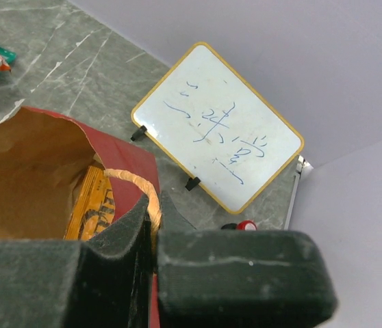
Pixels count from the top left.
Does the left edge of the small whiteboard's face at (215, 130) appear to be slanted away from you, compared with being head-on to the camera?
No
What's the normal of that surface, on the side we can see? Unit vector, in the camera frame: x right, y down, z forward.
(0.09, 0.07, -0.99)
